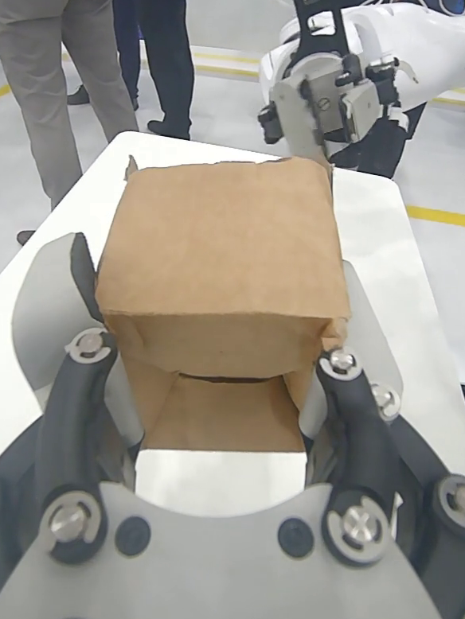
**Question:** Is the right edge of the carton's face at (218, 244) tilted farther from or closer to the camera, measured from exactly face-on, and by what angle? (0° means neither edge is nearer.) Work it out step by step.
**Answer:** Normal (right, down, forward): x=-0.03, y=-0.63, z=-0.77
Result: 5° closer

